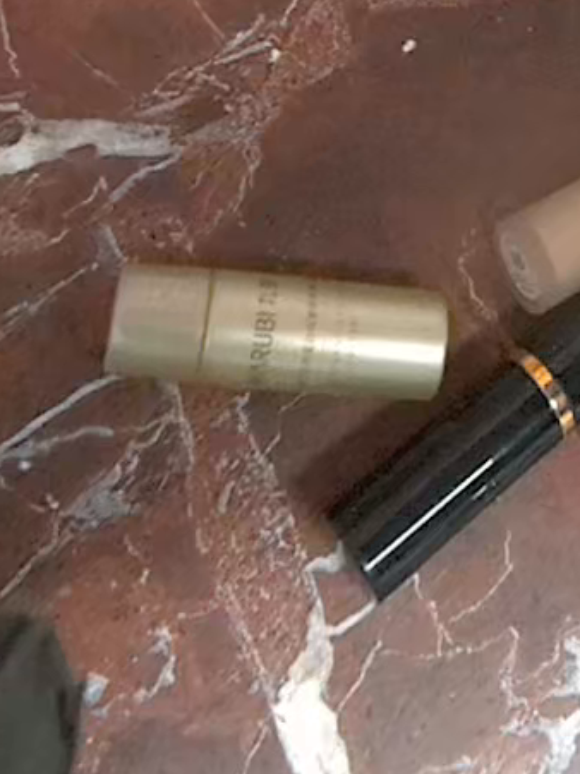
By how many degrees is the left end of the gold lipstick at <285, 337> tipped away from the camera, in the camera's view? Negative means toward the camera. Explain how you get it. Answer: Ends: left <109, 320>; right <451, 353>
Axis, right to left (right, down, forward): x=-0.99, y=-0.11, z=-0.13
Result: -7
